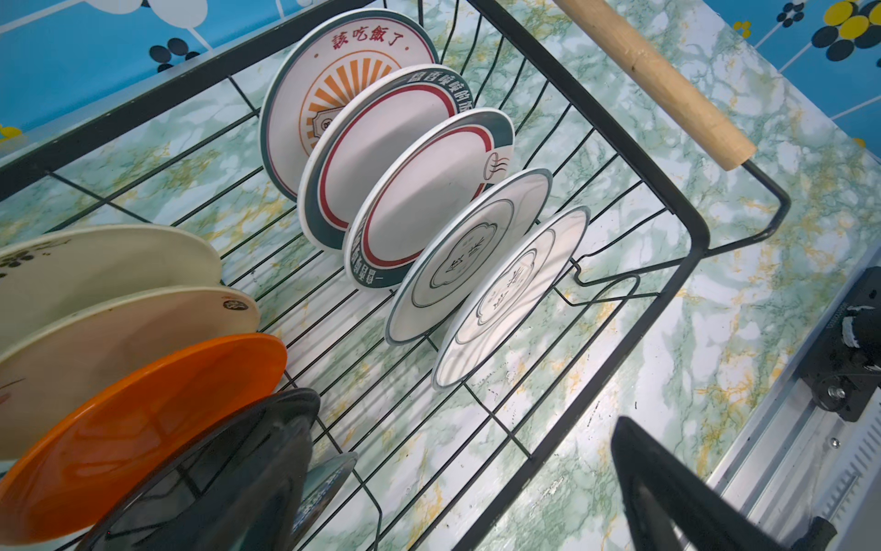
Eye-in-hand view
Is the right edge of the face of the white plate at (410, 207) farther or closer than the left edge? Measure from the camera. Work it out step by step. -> Normal (right, down, forward): x=0.73, y=0.61, z=-0.32
Result: farther
